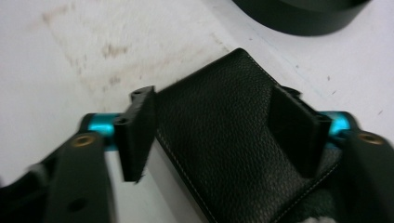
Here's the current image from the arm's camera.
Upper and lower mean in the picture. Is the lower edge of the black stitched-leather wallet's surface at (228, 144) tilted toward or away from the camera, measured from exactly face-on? toward the camera
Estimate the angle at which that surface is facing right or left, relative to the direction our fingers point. 3 degrees right
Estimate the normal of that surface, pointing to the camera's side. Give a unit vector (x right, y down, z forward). (0.05, -0.40, -0.92)
